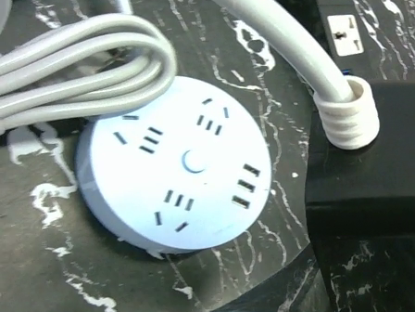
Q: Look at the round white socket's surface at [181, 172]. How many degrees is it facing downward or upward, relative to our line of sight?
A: up by 12°
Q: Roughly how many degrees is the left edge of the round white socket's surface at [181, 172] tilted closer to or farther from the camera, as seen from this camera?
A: closer by 22°
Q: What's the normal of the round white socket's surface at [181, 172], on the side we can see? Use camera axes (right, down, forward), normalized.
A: [0.42, -0.22, -0.88]
